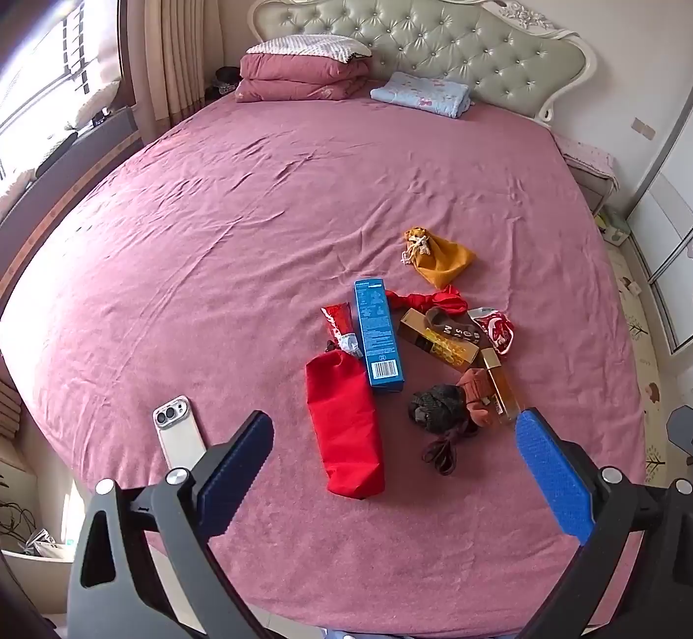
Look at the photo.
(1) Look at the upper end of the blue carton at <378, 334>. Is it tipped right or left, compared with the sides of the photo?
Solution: Left.
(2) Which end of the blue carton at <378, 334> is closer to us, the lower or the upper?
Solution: The lower end.
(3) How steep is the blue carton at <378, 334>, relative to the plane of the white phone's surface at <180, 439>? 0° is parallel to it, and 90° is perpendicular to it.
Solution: 0 degrees.
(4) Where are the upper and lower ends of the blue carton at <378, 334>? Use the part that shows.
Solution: <369, 276> and <389, 392>
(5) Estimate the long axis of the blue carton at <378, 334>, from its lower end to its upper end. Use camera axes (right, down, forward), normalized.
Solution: [-0.09, -0.84, 0.54]
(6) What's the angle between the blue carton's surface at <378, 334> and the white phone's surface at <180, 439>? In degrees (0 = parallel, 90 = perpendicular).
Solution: 7 degrees.
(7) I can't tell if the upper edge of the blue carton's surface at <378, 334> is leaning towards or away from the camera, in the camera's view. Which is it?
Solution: Away.
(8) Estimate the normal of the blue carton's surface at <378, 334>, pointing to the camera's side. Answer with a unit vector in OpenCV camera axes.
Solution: [-0.11, -0.53, -0.84]
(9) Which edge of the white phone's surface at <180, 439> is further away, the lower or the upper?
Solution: The upper edge.
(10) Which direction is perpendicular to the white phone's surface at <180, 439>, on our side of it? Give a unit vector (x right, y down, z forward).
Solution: [0.01, -0.54, -0.84]
